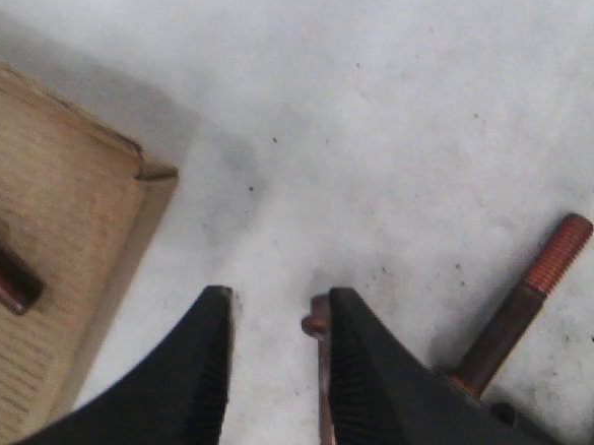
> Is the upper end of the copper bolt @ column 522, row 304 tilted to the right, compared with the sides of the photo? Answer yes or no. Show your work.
Ends: upper column 584, row 217; lower column 463, row 389
Result: yes
